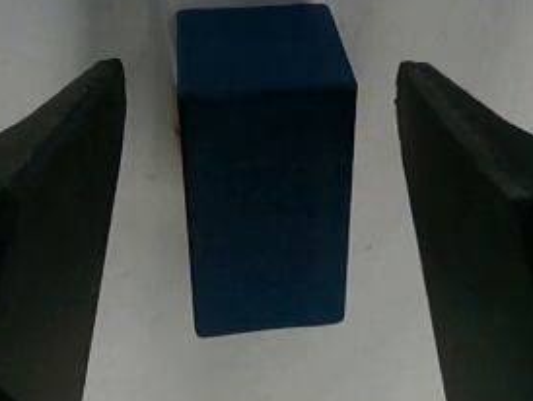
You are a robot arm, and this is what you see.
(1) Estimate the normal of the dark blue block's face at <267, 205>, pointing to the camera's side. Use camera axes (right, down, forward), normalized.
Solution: [0.08, 0.64, -0.76]
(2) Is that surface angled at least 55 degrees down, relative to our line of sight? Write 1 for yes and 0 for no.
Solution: 0
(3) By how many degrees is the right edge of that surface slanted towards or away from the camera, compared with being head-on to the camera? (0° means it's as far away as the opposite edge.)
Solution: 6 degrees away
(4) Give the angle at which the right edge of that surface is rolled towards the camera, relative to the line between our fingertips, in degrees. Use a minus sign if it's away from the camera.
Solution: -5
